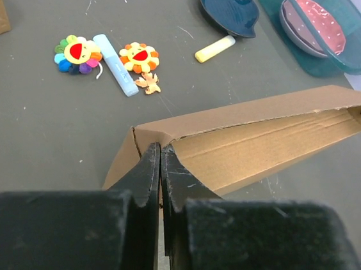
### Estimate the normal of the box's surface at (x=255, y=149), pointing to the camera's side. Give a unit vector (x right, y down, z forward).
[0.40, -0.37, -0.84]

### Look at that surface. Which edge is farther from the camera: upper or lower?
upper

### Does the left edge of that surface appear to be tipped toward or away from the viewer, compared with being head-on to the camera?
toward

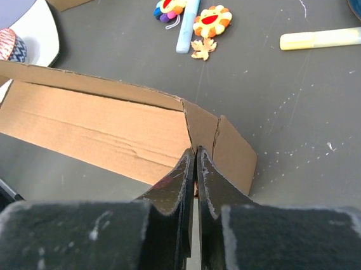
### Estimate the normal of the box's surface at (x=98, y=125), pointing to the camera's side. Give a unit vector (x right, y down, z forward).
[-0.41, -0.24, -0.88]

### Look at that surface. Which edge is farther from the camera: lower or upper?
upper

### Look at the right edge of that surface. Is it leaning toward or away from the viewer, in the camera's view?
toward

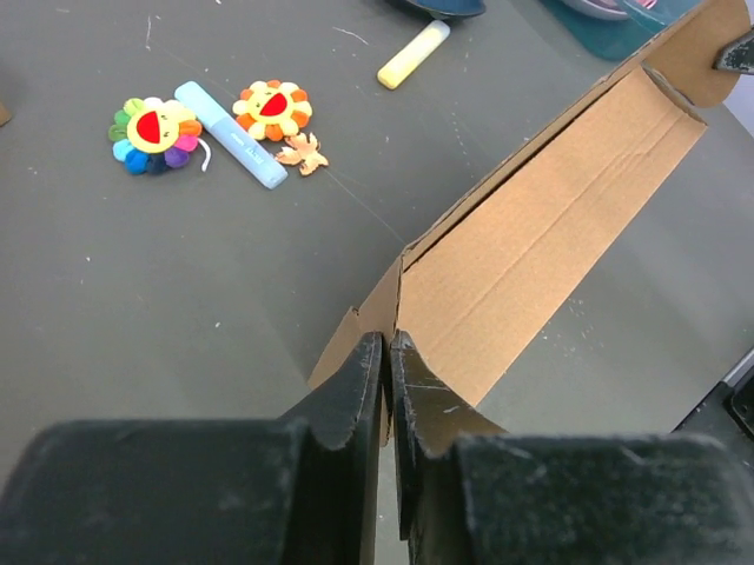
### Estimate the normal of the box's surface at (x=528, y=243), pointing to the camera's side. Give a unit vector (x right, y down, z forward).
[0.25, -0.31, -0.91]

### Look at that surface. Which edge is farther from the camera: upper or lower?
upper

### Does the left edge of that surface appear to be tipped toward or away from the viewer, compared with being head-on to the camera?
toward

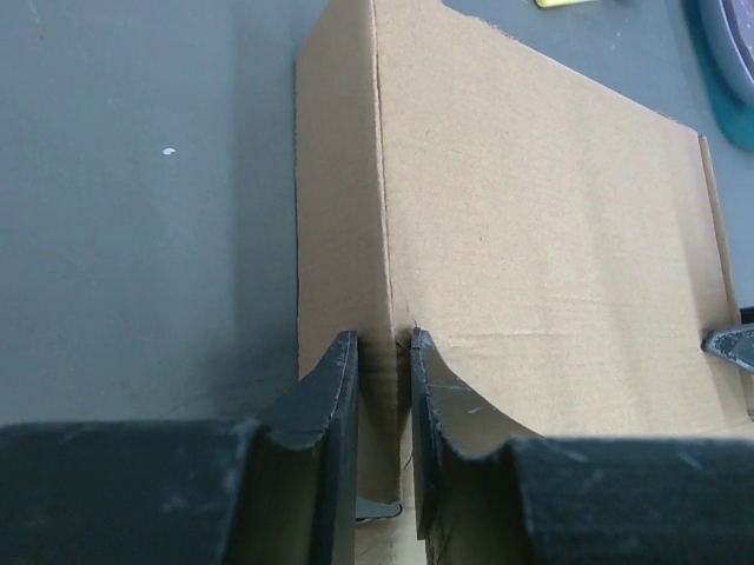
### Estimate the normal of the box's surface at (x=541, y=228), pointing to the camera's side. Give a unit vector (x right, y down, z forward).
[0.53, -0.16, -0.83]

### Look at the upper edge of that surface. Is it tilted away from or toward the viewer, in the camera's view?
away

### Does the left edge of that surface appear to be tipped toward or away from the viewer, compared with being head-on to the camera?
toward

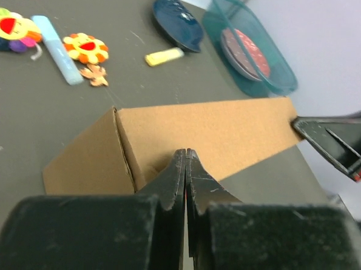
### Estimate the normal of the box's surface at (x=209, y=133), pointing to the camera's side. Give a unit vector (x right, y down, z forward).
[0.61, -0.38, -0.69]

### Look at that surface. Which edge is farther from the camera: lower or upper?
upper

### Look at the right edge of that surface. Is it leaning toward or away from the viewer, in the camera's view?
away

